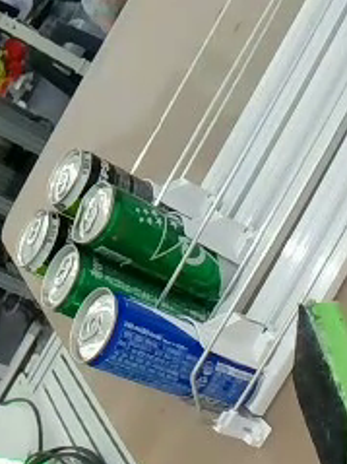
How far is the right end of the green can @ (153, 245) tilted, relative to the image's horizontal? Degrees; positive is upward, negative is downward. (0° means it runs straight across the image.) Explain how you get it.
Ends: right (225, 287); left (82, 202)
Result: -31
